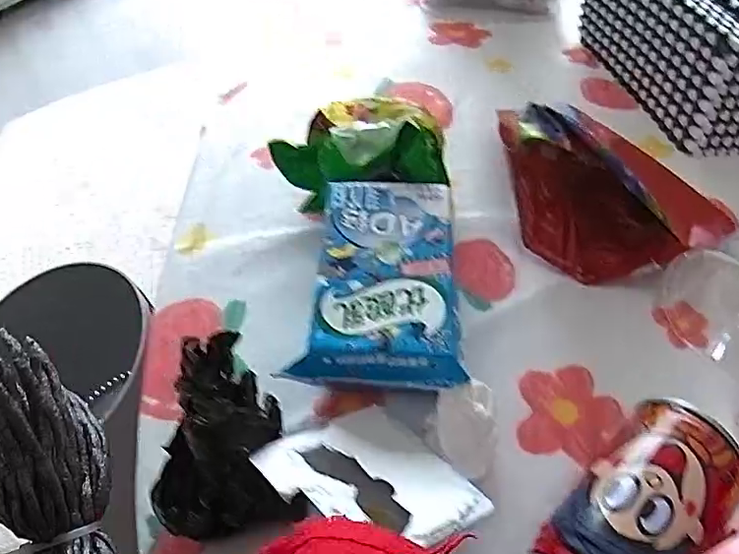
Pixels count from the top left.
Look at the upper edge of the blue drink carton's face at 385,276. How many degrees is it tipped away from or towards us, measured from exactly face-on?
Away by 36°
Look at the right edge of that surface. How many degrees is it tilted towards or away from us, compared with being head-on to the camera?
Towards by 2°
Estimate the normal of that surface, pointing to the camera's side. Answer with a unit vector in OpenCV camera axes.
(-0.05, -0.59, -0.81)
